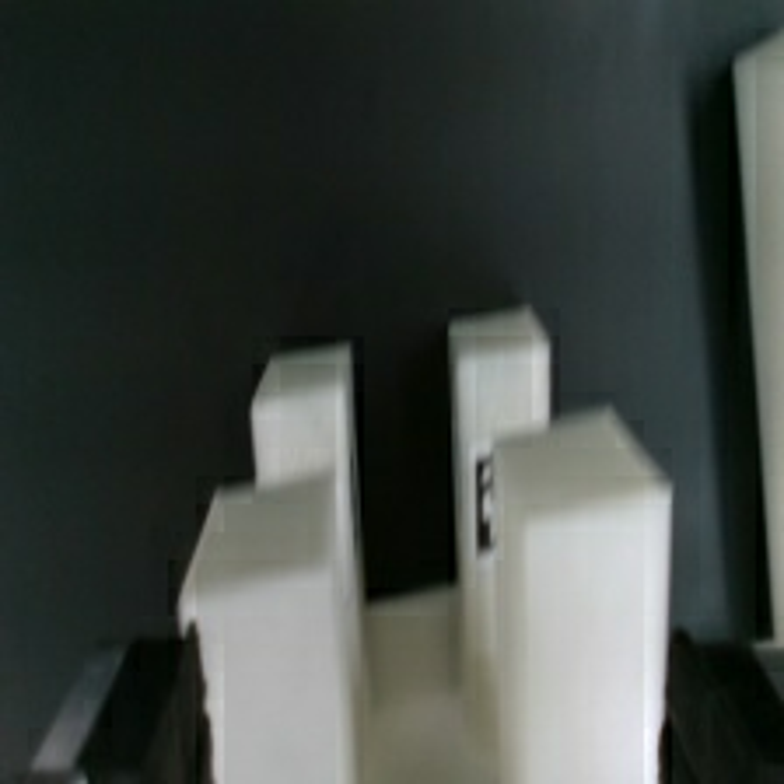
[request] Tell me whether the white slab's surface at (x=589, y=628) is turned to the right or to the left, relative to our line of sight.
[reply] To the right
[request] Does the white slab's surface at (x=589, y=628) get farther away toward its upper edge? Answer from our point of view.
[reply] No
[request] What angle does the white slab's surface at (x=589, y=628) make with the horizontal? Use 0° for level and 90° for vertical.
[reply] 2 degrees
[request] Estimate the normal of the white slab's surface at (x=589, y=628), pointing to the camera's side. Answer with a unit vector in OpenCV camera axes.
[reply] x=0.09, y=0.31, z=-0.95
